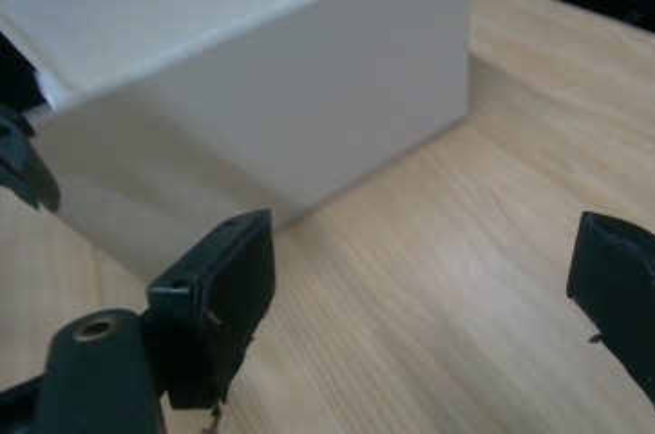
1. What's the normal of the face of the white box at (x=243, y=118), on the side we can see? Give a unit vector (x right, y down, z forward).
[0.47, 0.61, -0.64]
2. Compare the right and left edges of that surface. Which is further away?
right
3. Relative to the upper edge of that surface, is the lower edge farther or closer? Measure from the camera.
farther
